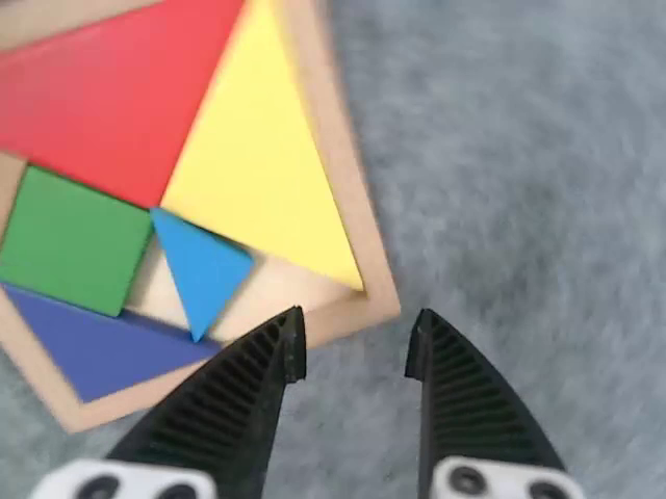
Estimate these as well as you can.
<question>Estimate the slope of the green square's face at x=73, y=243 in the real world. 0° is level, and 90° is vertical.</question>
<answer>1 deg</answer>
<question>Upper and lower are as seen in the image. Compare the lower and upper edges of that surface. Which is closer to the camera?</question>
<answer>the upper edge</answer>
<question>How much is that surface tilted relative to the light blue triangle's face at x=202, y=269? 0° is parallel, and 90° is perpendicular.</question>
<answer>1 deg</answer>
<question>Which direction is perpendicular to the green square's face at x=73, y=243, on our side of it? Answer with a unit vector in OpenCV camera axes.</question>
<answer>(0.19, 0.35, -0.92)</answer>
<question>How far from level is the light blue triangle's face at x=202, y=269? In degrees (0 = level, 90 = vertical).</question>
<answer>1 deg</answer>
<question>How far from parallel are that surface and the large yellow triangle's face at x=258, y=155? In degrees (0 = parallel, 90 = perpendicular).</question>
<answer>2 deg</answer>
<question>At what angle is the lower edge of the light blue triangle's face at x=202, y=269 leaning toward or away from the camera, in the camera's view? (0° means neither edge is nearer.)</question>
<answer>23 deg away from the camera</answer>
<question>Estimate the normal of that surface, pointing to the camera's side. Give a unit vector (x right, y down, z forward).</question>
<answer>(0.18, 0.36, -0.92)</answer>
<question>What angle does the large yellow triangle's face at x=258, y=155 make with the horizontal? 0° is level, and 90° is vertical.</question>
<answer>2 deg</answer>
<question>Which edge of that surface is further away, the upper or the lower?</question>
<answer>the lower edge</answer>
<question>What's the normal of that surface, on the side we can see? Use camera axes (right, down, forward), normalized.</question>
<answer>(0.21, 0.35, -0.91)</answer>
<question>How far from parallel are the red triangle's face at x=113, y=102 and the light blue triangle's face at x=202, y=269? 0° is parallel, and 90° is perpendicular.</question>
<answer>0 deg</answer>
